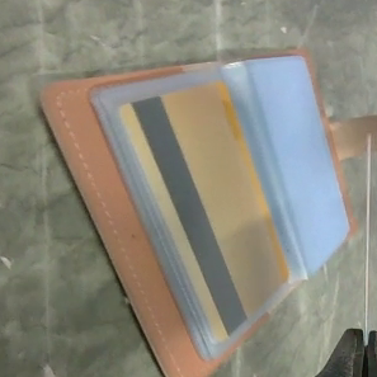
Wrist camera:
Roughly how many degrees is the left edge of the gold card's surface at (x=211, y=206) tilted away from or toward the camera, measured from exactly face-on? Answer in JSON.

{"direction": "toward", "degrees": 47}

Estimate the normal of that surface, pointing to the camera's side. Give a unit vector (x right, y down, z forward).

x=0.70, y=-0.14, z=-0.70

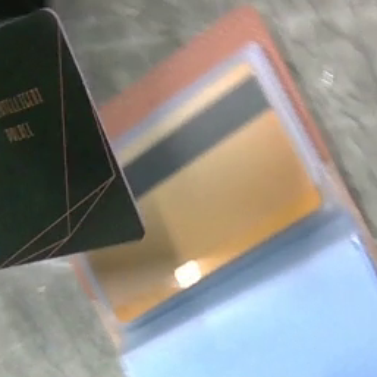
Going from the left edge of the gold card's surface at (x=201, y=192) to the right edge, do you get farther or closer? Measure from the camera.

Closer

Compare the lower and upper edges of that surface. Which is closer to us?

Lower

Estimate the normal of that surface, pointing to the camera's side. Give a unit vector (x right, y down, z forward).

x=-0.42, y=-0.14, z=-0.90

